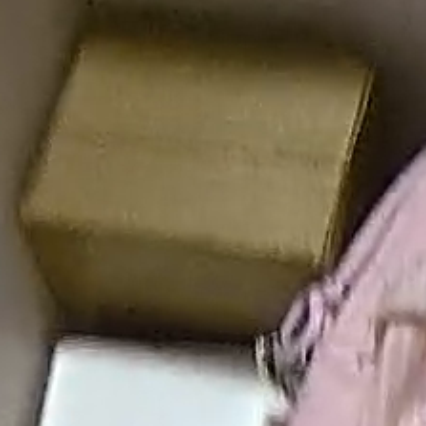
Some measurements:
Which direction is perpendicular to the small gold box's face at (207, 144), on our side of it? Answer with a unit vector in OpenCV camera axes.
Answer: (-0.20, -0.50, -0.84)
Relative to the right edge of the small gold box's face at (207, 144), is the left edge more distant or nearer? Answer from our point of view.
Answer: more distant
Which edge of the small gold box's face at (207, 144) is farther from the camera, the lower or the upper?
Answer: upper
